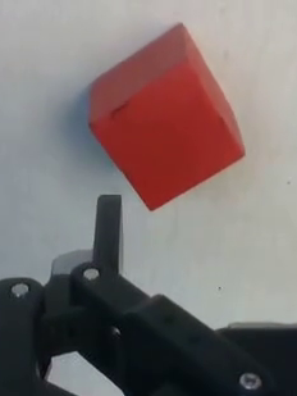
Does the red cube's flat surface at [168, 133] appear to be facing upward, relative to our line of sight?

Nope.

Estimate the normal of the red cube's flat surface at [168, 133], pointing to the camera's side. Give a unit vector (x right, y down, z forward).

(-0.02, 0.46, -0.89)

